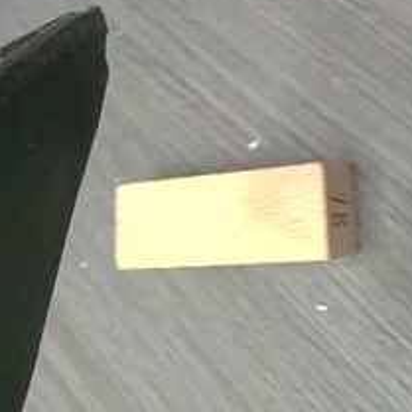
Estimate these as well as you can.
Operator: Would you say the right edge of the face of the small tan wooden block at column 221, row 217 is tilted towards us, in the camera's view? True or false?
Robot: True
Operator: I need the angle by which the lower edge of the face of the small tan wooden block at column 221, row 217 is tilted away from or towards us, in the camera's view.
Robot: 0°
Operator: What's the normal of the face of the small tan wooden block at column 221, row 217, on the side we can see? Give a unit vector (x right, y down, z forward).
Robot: (-0.66, -0.02, -0.75)
